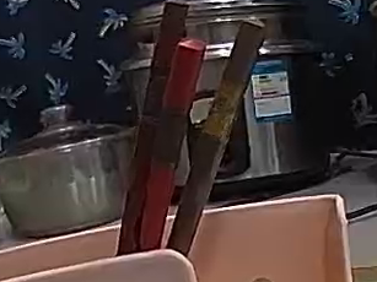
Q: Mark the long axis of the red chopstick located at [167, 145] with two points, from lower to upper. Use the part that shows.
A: [146, 252] and [192, 39]
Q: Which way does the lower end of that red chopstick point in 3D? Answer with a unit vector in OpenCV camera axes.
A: x=-0.19, y=0.89, z=0.42
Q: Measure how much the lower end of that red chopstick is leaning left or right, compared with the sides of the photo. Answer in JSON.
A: {"direction": "left", "degrees": 12}
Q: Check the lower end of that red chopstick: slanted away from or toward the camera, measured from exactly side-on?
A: away
